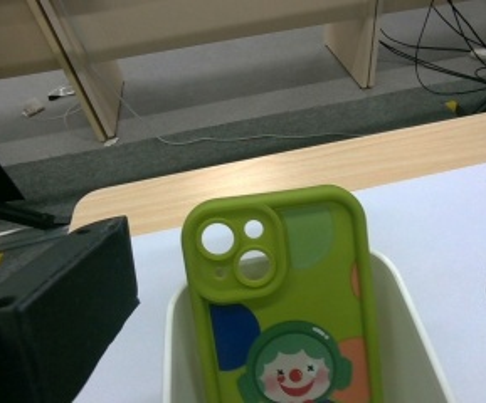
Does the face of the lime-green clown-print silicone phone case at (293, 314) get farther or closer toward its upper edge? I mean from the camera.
Closer
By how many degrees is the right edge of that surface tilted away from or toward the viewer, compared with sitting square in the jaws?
4° away from the viewer
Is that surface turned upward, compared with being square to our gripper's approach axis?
Yes
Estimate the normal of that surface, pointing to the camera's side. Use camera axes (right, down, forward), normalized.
(-0.04, 0.10, -0.99)
